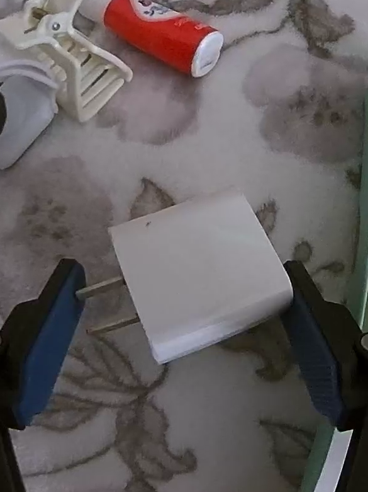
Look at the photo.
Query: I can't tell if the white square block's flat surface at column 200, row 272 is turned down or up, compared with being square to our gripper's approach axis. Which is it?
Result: up
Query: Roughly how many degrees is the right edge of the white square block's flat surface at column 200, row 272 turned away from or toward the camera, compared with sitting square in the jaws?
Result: toward by 4 deg
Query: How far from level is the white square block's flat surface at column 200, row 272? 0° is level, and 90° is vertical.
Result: 8 deg
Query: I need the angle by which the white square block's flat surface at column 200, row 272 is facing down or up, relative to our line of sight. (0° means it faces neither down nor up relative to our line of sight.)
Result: up by 14 deg
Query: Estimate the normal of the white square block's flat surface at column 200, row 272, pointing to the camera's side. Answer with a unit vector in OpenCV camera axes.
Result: [-0.05, -0.30, -0.95]
